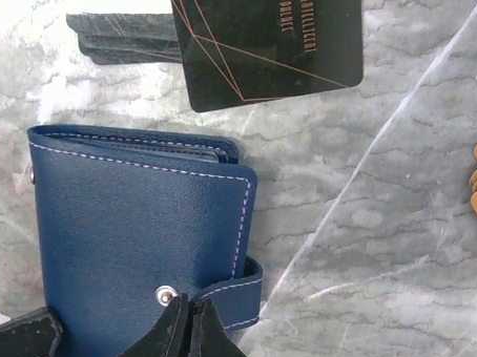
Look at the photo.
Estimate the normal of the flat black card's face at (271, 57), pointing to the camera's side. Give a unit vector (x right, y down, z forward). [0.00, 0.28, -0.96]
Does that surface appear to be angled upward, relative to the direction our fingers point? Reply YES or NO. YES
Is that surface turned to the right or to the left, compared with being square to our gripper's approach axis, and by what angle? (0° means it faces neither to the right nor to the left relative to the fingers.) To the left by 3°.
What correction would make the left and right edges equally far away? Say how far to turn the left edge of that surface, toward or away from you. Turn it away from me by 4°.
